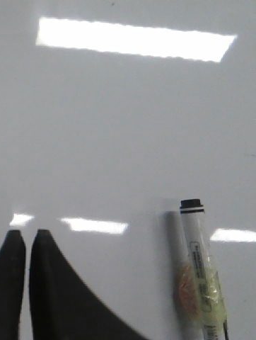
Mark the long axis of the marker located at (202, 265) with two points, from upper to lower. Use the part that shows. (188, 199) and (217, 339)
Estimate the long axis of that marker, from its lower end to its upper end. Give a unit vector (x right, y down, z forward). (-0.16, -0.97, 0.17)
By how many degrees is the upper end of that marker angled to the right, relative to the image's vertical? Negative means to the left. -12
